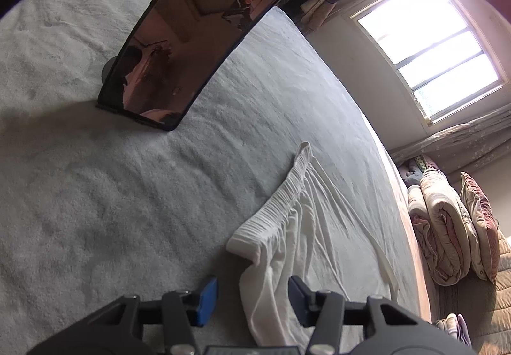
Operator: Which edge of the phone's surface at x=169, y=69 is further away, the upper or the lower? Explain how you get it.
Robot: Normal (right, down, forward): (0.34, 0.63, -0.70)
Result: The lower edge.
